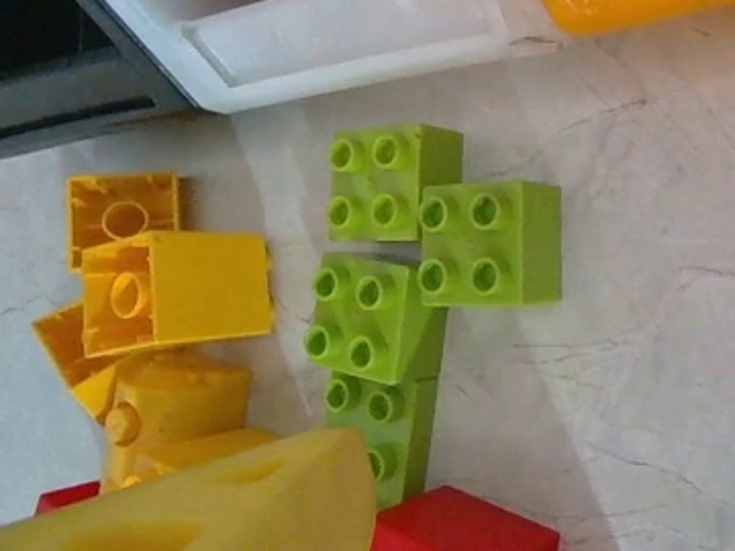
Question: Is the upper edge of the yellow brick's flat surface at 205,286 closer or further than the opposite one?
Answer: Further

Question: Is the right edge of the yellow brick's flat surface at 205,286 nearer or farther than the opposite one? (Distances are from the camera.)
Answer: Farther

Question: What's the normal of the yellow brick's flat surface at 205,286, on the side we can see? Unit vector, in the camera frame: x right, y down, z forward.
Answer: x=0.74, y=-0.15, z=-0.66

